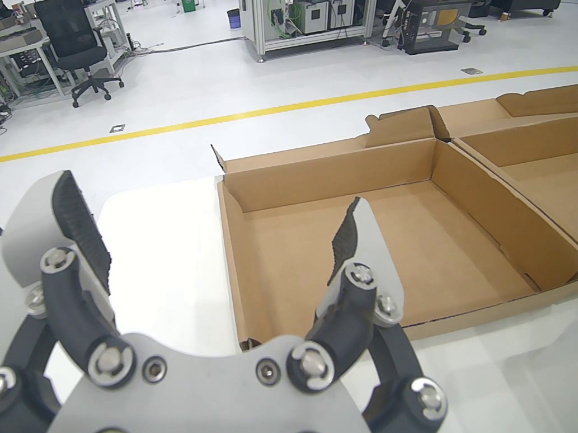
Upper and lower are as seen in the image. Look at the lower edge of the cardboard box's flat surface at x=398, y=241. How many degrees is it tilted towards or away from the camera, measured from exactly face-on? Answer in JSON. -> {"direction": "towards", "degrees": 41}
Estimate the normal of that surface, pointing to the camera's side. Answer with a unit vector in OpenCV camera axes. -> x=0.02, y=-0.68, z=-0.73
